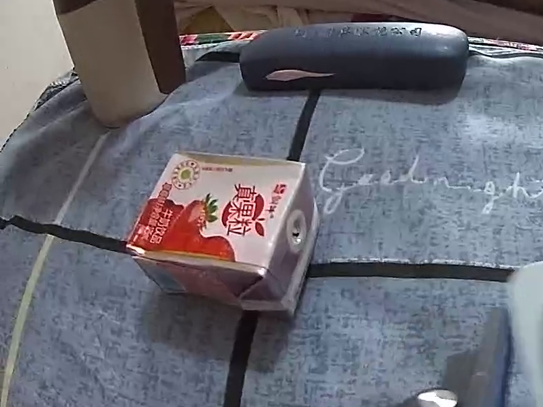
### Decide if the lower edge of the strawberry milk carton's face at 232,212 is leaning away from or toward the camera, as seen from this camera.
toward

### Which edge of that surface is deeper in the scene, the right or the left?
left

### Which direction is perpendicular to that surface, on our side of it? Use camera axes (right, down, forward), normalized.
(-0.32, -0.63, -0.71)

